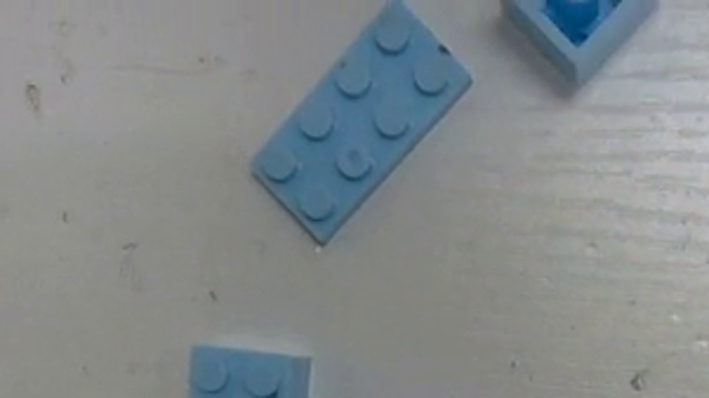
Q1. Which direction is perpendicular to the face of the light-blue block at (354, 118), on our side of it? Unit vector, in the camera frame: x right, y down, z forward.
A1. [-0.24, -0.17, -0.96]

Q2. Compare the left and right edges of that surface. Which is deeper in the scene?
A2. Left.

